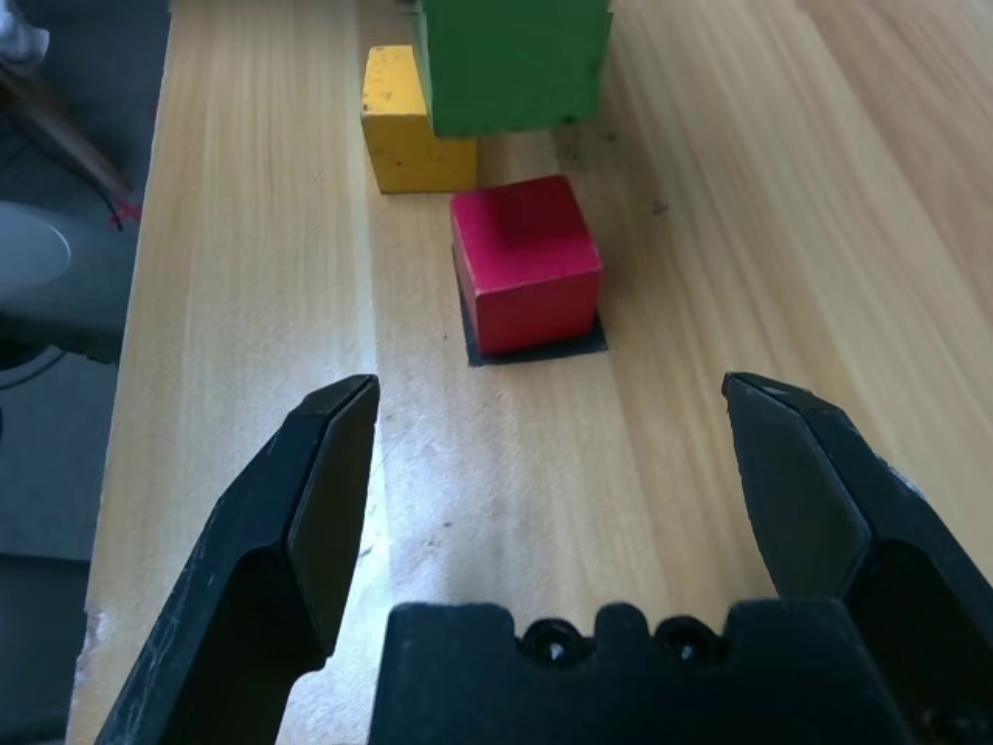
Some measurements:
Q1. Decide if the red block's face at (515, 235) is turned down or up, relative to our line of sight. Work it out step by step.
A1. Normal (right, down, forward): (0.01, -0.42, -0.91)
Result: up

